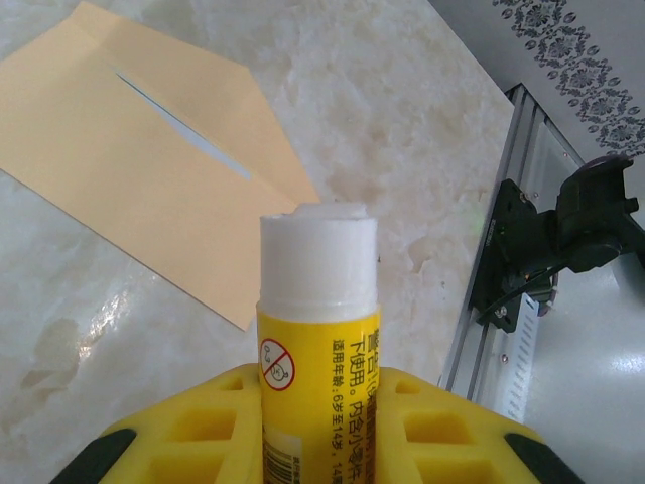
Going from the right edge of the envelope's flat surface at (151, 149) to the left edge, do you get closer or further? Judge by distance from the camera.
closer
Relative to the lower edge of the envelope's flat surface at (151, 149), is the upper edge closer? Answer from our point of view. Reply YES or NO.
NO
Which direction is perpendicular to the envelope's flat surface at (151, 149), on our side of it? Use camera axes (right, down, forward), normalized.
[0.55, -0.26, -0.80]
